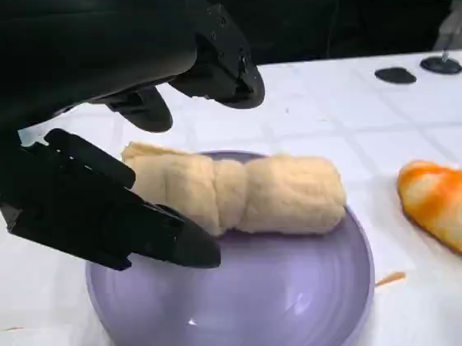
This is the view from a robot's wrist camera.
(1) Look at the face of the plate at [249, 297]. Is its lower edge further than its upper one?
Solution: nope
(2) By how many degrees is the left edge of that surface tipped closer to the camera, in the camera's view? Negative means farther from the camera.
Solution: 3
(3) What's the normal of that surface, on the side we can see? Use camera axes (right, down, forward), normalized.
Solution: [0.00, -0.75, -0.66]
